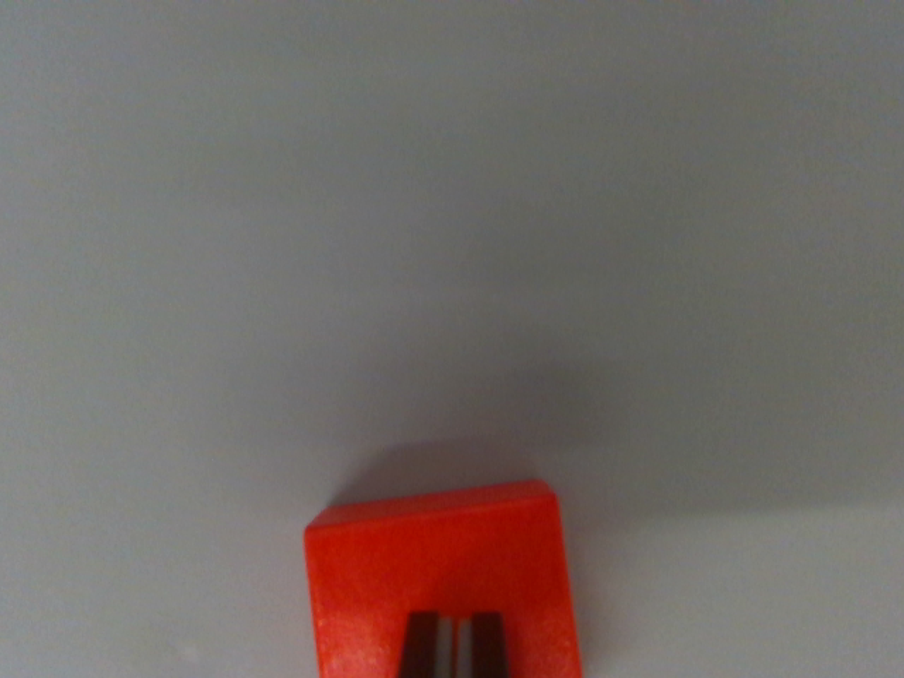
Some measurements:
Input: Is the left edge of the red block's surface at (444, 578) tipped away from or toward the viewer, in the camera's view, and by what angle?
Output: 0°
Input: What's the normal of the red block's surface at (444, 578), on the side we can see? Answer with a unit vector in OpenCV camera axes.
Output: [0.02, -0.05, -1.00]
